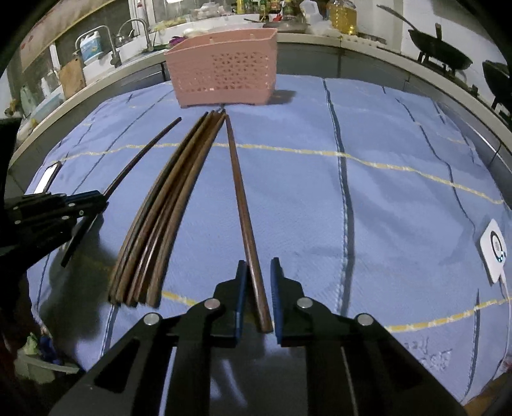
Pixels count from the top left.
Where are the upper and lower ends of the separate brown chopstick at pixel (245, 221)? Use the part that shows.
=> (226, 108) and (268, 333)
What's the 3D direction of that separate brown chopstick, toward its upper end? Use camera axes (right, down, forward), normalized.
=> [-0.18, -0.78, 0.60]
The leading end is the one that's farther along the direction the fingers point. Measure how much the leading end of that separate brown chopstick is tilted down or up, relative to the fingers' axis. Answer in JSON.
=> {"direction": "up", "degrees": 41}
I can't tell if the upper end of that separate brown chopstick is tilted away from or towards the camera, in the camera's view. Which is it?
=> Away
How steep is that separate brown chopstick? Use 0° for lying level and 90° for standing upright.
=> 1°
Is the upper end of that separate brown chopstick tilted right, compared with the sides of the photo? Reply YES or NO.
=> NO
